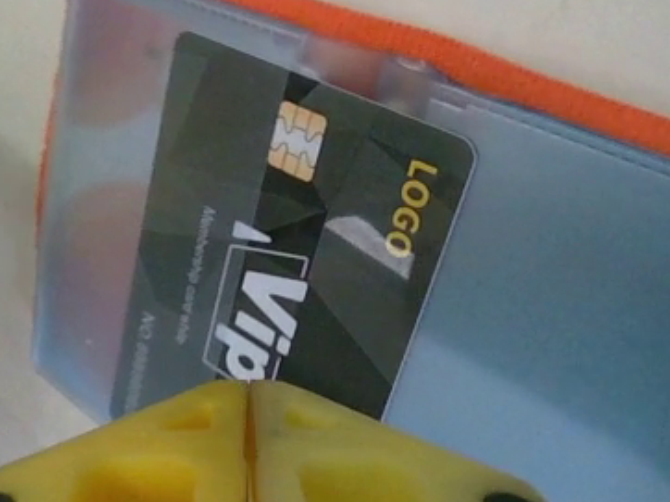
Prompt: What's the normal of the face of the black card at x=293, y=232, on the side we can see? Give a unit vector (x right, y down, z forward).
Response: (-0.46, 0.28, -0.84)

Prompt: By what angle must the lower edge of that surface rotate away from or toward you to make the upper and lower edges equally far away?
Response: turn it 17° toward me

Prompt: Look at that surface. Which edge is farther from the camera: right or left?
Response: left

